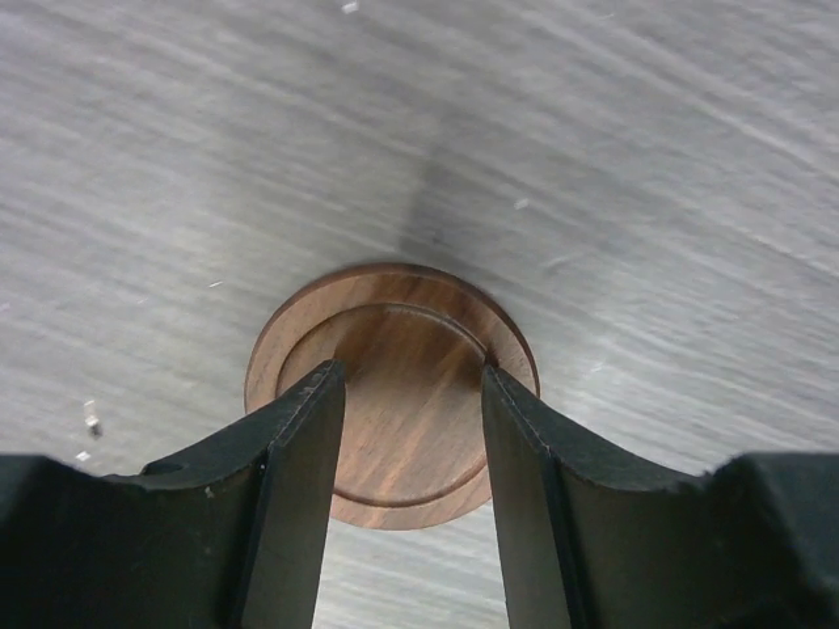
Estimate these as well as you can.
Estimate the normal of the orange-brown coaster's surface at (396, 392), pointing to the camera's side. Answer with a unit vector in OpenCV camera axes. [0.01, 0.34, -0.94]
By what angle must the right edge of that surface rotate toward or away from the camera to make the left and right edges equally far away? Turn it 2 degrees away from the camera
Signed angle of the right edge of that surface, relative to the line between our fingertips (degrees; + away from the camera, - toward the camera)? 0
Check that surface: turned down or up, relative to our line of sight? Down
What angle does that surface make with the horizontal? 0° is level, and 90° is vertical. 1 degree
